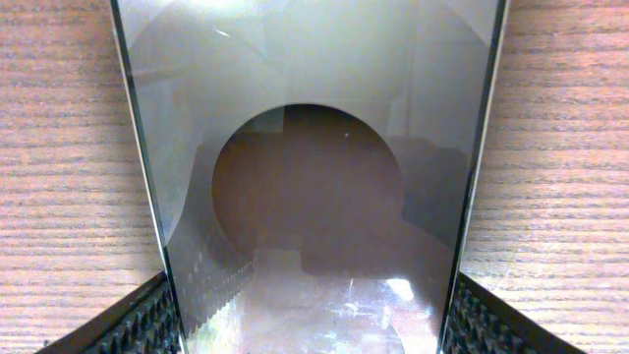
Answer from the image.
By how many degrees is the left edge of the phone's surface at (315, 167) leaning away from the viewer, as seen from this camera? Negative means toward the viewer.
1
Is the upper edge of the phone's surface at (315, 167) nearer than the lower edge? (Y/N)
Y
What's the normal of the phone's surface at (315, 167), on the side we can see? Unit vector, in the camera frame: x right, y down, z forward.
[-0.02, 0.35, -0.94]
